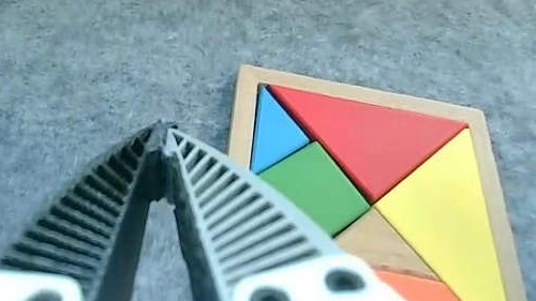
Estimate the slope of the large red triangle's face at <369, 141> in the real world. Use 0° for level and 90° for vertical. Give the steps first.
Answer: Normal (right, down, forward): x=0.22, y=-0.47, z=-0.85
Up: x=0.23, y=-0.46, z=-0.86
Result: 1°.
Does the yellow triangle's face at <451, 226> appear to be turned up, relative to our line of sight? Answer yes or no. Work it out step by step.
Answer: Normal (right, down, forward): x=0.24, y=-0.46, z=-0.85
Result: Yes.
